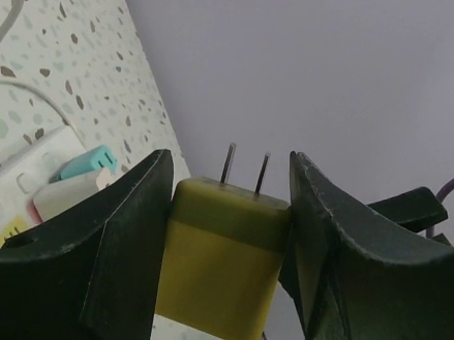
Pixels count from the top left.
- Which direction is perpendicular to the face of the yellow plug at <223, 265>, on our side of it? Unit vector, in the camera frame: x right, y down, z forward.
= x=-0.14, y=0.13, z=-0.98
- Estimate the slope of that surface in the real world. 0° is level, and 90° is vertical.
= 86°
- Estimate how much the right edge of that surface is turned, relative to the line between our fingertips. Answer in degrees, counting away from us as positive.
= -6
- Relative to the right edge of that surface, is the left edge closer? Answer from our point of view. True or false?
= false
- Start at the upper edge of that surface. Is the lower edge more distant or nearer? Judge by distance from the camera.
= more distant
